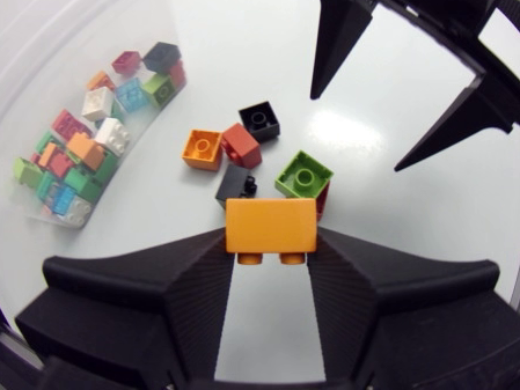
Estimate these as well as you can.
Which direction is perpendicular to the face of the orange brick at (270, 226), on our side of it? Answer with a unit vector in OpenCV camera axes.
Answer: x=-0.04, y=-0.05, z=-1.00
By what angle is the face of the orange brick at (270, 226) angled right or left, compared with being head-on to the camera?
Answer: 0 degrees
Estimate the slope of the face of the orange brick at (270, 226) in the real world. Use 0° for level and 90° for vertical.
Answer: 17 degrees
